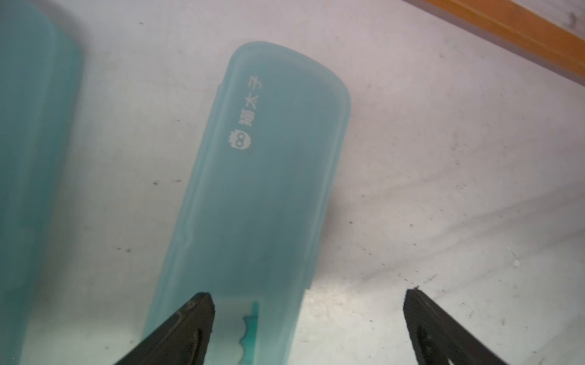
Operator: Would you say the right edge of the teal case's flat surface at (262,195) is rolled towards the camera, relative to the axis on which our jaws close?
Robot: No
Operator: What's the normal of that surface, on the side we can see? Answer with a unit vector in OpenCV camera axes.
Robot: (0.24, -0.04, -0.97)
